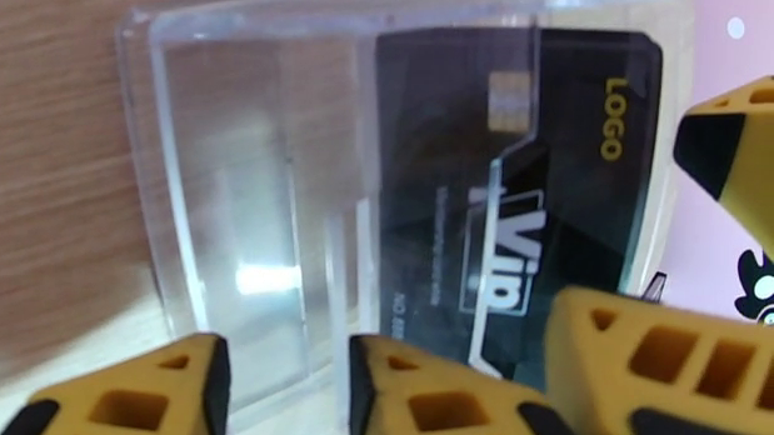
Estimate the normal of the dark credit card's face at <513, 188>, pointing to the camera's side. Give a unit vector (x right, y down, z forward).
[-0.28, 0.44, -0.85]
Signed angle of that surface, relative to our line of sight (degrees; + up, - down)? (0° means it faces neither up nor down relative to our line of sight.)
-24
